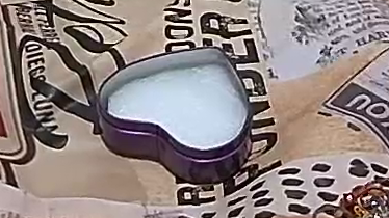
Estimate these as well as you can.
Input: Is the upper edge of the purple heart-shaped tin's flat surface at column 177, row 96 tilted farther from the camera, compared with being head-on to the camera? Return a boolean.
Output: true
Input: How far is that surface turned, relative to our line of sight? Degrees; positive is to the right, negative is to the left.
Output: 0
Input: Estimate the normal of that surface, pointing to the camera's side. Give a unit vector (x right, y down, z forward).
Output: [0.01, -0.71, -0.70]
